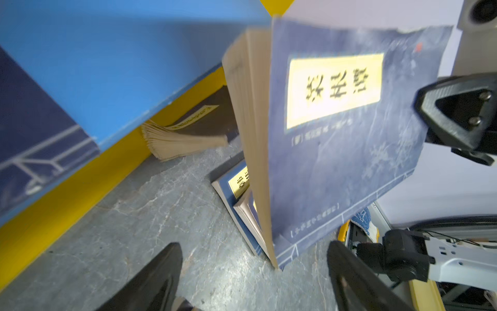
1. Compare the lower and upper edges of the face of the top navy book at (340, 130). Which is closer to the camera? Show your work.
Normal (right, down, forward): x=0.50, y=0.27, z=-0.83
Result: The upper edge.
